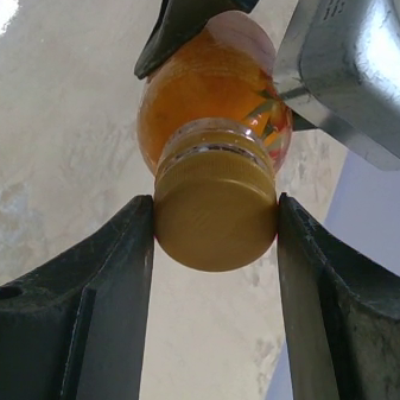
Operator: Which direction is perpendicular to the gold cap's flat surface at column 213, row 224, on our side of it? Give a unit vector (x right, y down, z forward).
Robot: (-0.02, 0.50, -0.86)
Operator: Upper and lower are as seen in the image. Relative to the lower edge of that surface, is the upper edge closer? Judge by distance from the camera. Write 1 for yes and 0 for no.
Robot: 1
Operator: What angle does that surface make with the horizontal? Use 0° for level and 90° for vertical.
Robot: 48°
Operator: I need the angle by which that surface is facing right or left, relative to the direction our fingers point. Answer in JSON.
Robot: {"direction": "right", "degrees": 1}
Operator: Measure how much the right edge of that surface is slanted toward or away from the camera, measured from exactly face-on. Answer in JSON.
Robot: {"direction": "none", "degrees": 0}
